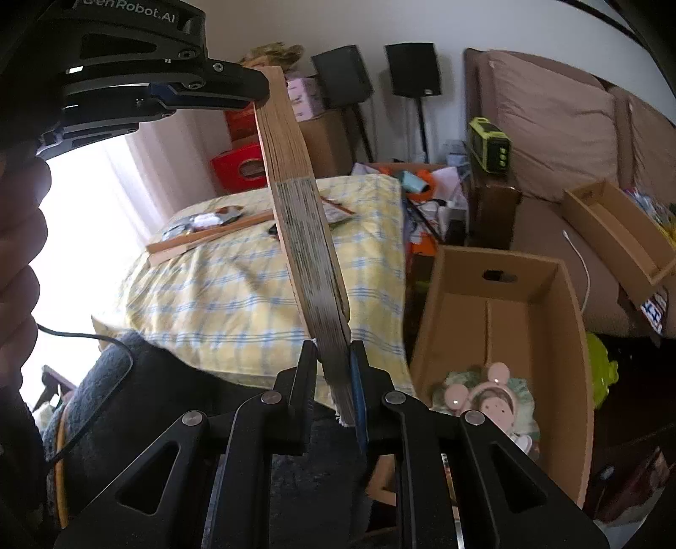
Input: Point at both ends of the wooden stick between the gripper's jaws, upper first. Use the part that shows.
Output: (263, 66) and (355, 423)
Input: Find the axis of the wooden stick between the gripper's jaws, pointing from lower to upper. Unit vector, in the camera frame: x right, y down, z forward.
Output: x=-0.25, y=-0.97, z=-0.07
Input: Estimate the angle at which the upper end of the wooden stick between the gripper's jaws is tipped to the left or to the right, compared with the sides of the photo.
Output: left by 15°
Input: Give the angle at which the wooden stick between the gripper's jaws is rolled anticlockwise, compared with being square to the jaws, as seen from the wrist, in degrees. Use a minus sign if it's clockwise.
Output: 15
